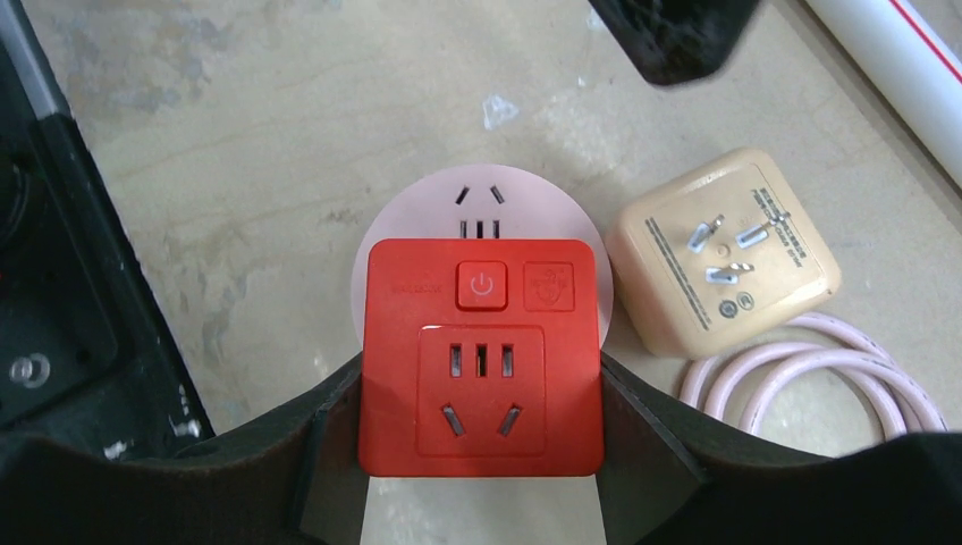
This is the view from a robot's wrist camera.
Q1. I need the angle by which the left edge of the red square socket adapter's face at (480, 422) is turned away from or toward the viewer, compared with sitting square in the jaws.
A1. 0°

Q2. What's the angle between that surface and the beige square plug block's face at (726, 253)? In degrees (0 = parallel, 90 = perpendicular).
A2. 5°

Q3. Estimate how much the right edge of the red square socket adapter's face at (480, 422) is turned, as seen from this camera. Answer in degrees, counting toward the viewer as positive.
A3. 1

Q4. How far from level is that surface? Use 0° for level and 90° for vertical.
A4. 4°

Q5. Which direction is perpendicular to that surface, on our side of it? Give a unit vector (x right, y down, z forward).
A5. [-0.01, -0.24, -0.97]

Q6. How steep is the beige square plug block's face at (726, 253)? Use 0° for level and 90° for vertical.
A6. 3°

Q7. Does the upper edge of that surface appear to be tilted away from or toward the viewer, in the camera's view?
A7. Away

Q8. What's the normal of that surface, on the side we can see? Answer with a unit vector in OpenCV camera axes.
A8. [-0.10, -0.23, -0.97]

